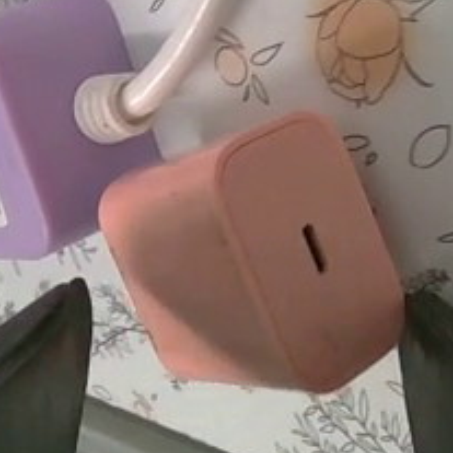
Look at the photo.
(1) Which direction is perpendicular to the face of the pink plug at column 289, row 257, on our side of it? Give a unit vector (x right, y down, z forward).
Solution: [0.43, -0.03, -0.90]
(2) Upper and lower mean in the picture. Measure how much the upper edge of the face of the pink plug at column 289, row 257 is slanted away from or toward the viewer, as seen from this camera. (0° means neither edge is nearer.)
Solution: 0°
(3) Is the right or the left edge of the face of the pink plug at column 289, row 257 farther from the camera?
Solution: right
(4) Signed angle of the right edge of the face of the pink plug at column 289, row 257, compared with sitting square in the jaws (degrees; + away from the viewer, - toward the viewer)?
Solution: 28
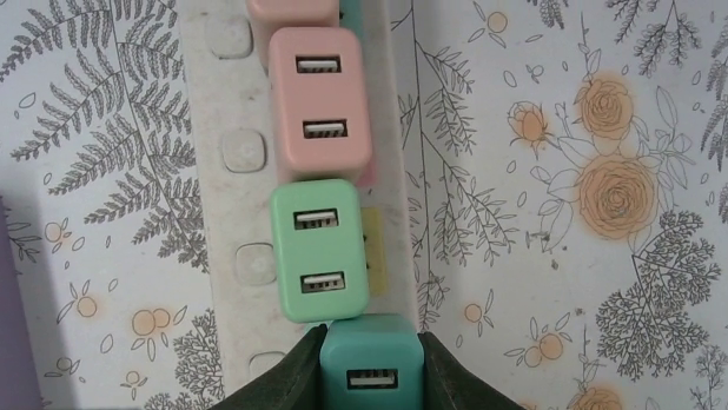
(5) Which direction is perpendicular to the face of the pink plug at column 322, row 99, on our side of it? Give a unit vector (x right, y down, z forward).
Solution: [0.17, -0.13, -0.98]
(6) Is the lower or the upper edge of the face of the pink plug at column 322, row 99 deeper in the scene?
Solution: upper
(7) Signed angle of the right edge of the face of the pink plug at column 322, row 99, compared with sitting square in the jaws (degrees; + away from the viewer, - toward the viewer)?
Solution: 12
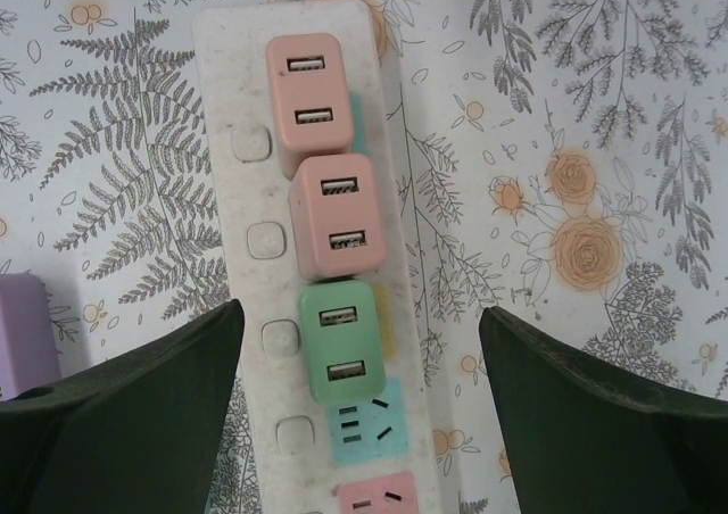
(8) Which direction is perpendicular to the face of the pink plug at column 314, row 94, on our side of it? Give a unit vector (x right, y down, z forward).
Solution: [0.14, -0.06, -0.99]
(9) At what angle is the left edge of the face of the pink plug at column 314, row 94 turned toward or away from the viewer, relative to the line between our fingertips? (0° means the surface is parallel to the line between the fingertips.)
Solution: 8° toward
